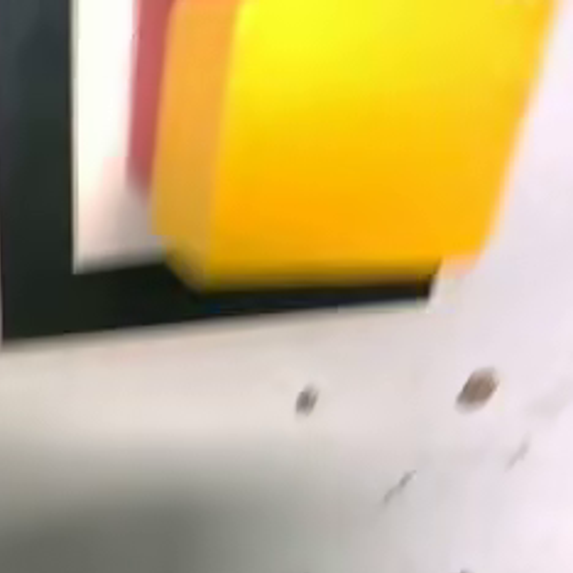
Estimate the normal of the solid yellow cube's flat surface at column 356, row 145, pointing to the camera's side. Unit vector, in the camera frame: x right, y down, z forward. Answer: x=0.33, y=0.29, z=-0.90
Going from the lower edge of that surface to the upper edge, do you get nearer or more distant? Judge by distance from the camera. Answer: Nearer
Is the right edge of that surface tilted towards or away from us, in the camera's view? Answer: Away
